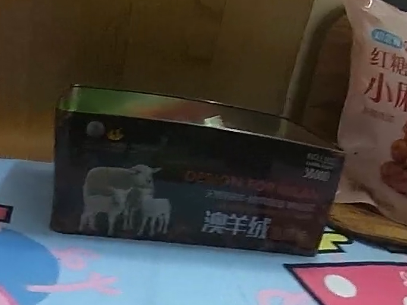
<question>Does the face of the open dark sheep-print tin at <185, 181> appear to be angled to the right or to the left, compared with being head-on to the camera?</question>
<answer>Right</answer>
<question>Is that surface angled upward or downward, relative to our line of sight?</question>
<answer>Down</answer>
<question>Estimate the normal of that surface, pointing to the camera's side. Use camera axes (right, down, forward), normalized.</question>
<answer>[0.23, 0.28, -0.93]</answer>
